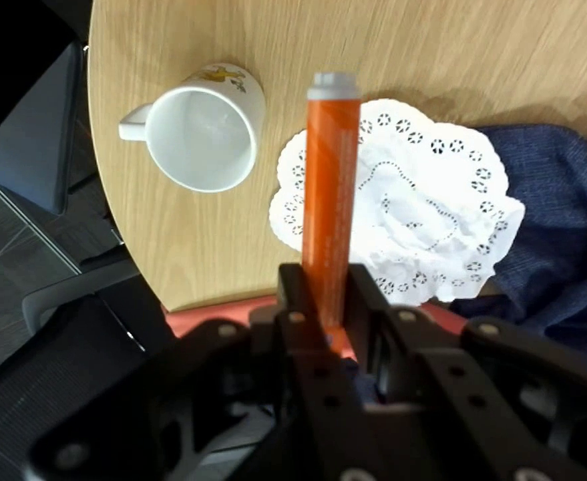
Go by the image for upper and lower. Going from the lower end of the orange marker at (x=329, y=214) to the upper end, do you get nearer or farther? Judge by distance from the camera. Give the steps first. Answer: Ends: upper (x=336, y=72); lower (x=324, y=352)
Axis, lower to upper (right, down, forward): [0.02, -0.96, -0.27]
Result: Nearer
